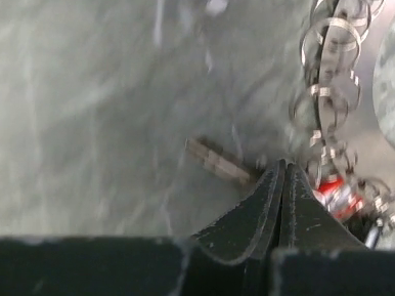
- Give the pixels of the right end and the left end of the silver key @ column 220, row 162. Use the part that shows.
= column 254, row 184 and column 186, row 141
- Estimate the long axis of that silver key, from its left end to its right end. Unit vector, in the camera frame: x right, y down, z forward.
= [0.75, 0.49, 0.44]
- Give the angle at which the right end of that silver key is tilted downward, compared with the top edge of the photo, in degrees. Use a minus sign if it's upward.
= 33
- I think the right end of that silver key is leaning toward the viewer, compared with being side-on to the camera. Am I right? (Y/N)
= N
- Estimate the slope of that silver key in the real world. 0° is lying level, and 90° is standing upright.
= 0°
